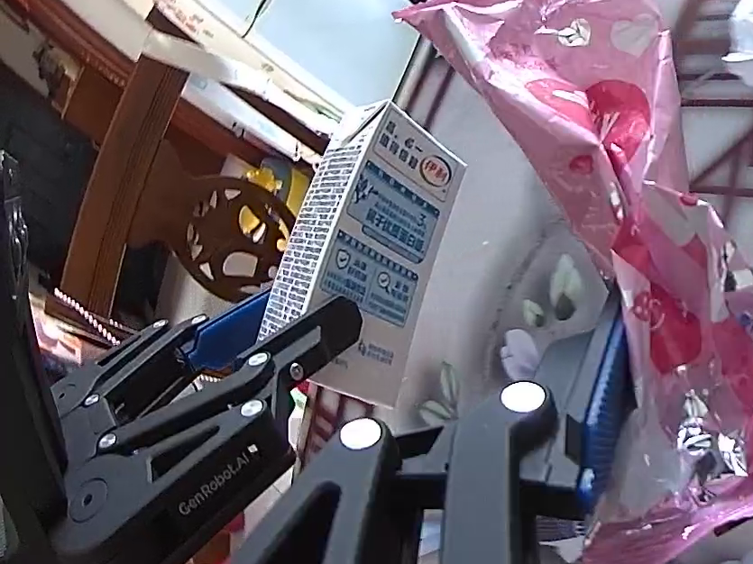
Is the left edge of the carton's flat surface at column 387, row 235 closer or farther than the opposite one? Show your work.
Normal (right, down, forward): x=0.52, y=0.13, z=-0.85
Result: closer

